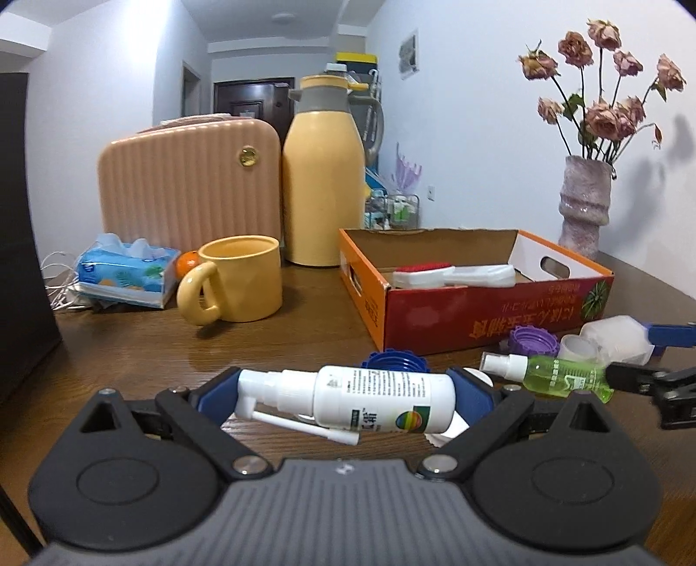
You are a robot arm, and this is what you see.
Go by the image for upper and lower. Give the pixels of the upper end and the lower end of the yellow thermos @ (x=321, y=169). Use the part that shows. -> (x=324, y=73) and (x=319, y=267)
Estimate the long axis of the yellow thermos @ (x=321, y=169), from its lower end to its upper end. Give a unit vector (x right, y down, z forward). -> [0.03, -0.97, -0.25]
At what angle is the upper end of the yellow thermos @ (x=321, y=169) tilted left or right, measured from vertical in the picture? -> 1 degree right
